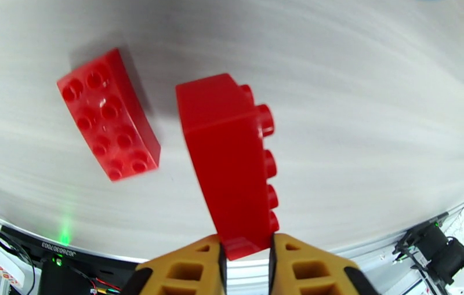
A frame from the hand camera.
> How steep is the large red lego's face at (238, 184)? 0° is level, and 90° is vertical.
3 degrees.
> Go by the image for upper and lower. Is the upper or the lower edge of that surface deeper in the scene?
The lower edge.
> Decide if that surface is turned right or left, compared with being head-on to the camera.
Right.
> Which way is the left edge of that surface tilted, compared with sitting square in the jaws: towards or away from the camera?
Towards the camera.
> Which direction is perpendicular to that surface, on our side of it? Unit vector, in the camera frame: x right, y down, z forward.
x=0.17, y=0.51, z=-0.85
